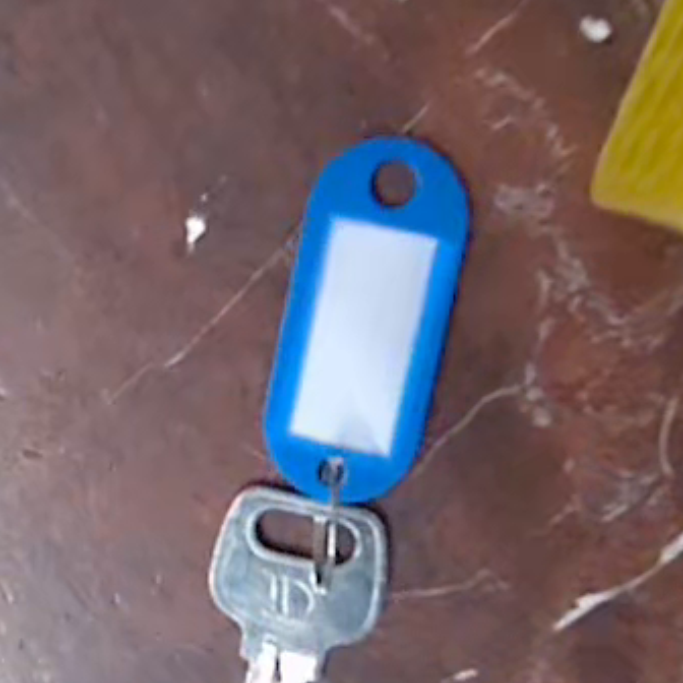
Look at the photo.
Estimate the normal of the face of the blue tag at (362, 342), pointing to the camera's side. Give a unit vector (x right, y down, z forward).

(0.01, 0.10, -1.00)

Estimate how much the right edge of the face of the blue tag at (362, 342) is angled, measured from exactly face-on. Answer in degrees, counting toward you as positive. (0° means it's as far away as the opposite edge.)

-2

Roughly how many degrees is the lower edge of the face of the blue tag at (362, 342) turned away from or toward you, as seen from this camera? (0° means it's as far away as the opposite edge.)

6° away.

